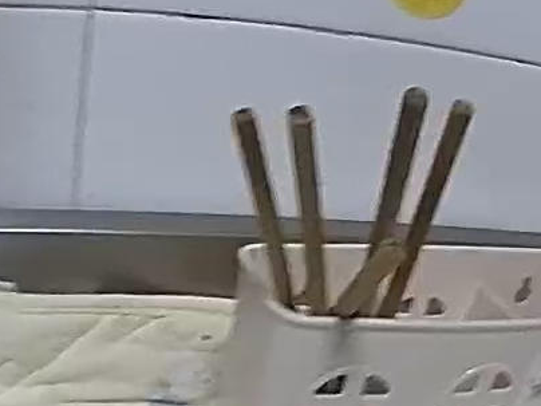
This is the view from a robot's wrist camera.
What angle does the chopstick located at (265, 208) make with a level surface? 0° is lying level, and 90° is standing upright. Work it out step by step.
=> Ends: upper (242, 108); lower (288, 308)
Axis, lower to upper (right, down, forward): [-0.15, -0.68, -0.72]
Up: [0.16, -0.92, -0.36]
Result: 59 degrees
